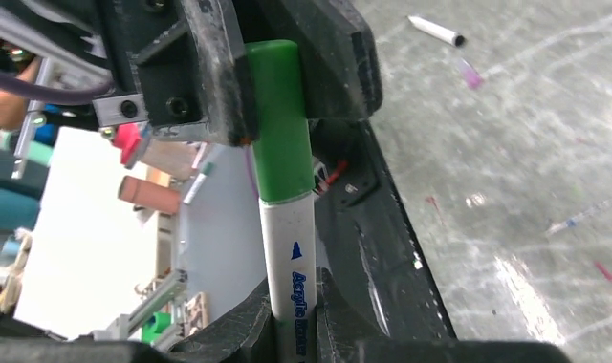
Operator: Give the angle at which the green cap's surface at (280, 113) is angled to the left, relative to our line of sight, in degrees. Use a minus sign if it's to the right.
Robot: -8
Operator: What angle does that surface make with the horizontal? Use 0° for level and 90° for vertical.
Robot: 82°
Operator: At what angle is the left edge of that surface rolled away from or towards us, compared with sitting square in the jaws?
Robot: towards by 11°
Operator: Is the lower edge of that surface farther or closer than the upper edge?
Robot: farther
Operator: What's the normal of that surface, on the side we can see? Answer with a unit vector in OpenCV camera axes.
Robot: (0.17, 0.59, -0.79)
